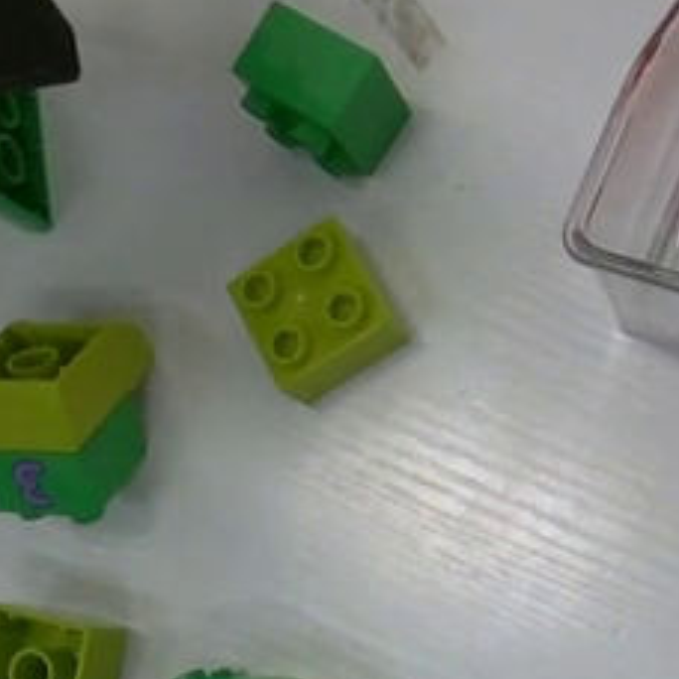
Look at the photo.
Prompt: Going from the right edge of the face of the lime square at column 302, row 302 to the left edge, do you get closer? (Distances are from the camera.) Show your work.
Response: Normal (right, down, forward): [-0.31, -0.22, -0.92]
Result: no

